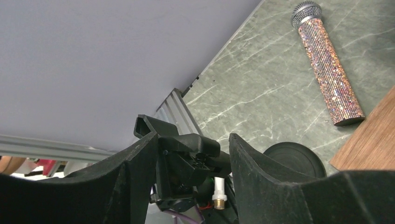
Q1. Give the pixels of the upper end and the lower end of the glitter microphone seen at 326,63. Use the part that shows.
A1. 299,4 and 353,123

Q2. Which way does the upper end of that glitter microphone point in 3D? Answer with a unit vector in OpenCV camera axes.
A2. x=-0.10, y=-0.91, z=0.41

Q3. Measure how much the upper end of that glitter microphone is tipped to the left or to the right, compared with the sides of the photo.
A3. Left by 25°.

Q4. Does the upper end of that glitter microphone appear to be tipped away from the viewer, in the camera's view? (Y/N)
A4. Y

